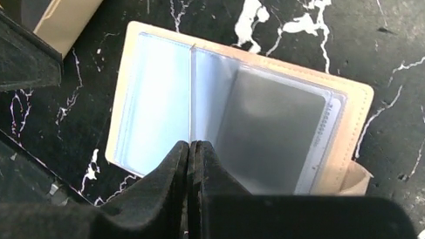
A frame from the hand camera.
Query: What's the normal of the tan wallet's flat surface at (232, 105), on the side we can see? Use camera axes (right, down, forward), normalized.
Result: (-0.39, 0.16, -0.91)
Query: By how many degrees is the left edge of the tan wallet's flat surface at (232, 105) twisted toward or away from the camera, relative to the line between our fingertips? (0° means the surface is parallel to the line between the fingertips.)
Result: Away from the camera by 25 degrees
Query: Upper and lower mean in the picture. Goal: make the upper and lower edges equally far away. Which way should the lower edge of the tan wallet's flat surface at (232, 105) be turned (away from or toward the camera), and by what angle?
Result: Turn it toward the camera by 8 degrees
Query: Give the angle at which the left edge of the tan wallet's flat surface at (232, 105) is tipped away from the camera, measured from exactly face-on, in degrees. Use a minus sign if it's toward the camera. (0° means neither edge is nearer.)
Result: 20
